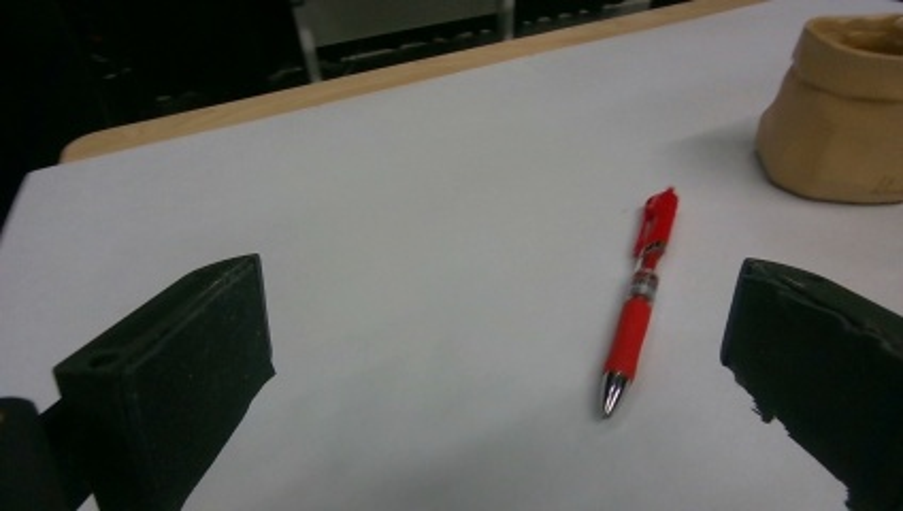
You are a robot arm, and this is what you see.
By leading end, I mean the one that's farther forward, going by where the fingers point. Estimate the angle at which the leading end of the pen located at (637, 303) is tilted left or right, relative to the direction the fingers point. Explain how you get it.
Ends: upper (666, 187); lower (608, 420)
Axis, lower to upper (right, down, forward): x=0.43, y=-0.63, z=0.65
Fingers: x=0.00, y=-0.30, z=0.95
Result: Right by 28°.

